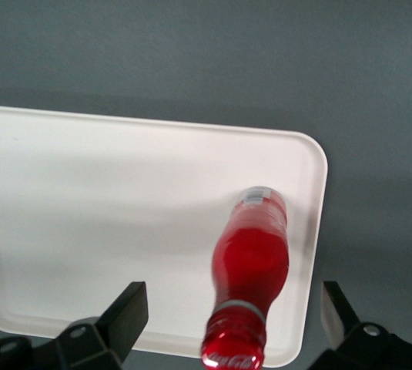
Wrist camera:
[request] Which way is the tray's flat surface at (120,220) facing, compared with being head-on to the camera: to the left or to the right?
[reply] To the left.
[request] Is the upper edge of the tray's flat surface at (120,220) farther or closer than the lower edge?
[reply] Closer.
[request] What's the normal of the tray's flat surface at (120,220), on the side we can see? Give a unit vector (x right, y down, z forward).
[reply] (-0.21, 0.23, -0.95)
